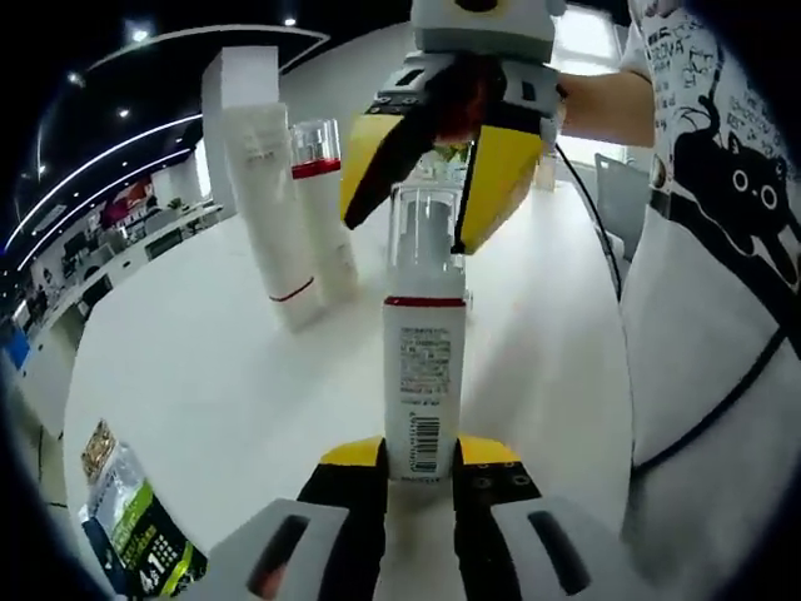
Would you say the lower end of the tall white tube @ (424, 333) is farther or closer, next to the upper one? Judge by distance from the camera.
Farther
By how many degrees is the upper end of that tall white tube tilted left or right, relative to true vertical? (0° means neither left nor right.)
1° right
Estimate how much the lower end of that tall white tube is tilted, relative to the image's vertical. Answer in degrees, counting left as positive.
-1
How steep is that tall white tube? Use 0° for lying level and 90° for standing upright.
66°
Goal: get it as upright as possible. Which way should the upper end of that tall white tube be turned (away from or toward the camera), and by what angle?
Turn it 24° toward the camera
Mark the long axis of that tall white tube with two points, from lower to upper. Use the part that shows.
(425, 481) and (420, 184)
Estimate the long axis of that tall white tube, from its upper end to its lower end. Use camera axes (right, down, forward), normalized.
(0.03, 0.99, 0.15)
